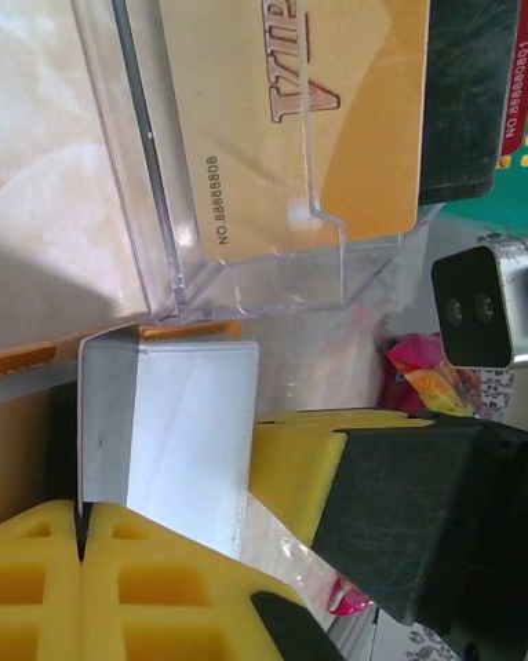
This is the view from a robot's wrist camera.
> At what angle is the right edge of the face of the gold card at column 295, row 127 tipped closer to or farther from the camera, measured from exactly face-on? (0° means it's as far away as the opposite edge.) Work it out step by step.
Normal (right, down, forward): [0.00, 0.52, -0.85]
Result: 3° farther
